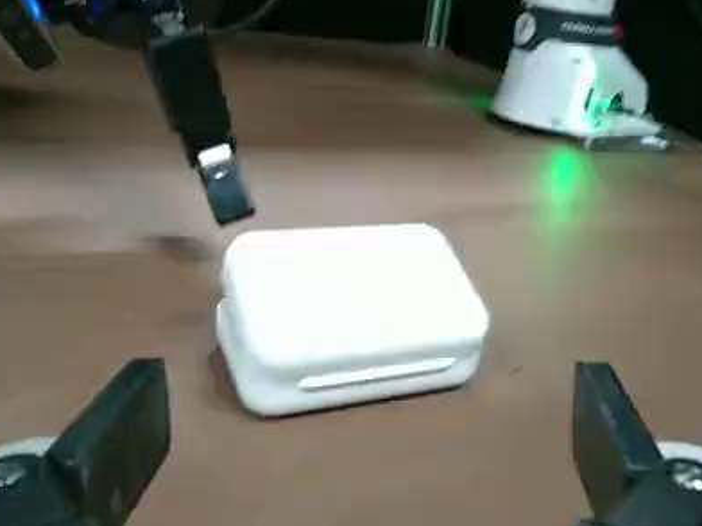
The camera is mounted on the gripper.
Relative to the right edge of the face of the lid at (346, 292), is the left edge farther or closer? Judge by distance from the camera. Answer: closer
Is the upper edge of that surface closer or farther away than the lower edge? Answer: farther away
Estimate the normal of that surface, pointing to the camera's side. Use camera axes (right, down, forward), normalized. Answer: x=0.17, y=-0.70, z=-0.70
